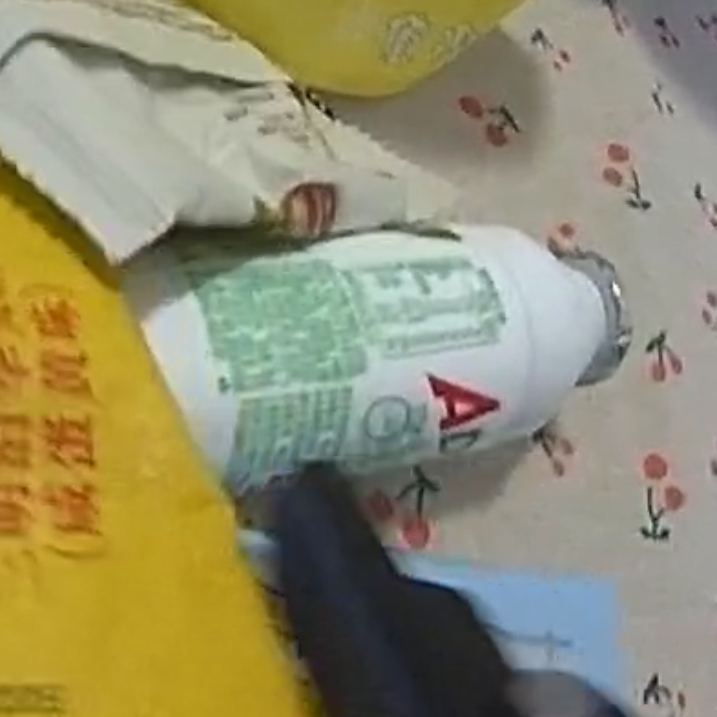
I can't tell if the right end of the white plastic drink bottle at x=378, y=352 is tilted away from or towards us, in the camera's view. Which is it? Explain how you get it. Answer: Ends: right x=627, y=333; left x=128, y=364
Axis, left to right (right, down, forward): [0.80, -0.04, 0.60]
Result: Away from us.
